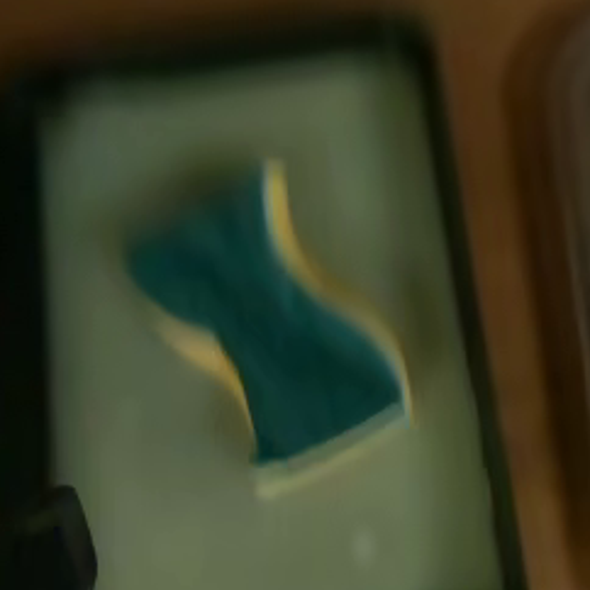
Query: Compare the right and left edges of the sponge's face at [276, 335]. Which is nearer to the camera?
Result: the right edge
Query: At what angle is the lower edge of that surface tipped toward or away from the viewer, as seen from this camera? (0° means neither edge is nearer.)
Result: 5 deg toward the viewer
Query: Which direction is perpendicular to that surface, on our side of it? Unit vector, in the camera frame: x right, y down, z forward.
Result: [-0.21, -0.13, -0.97]
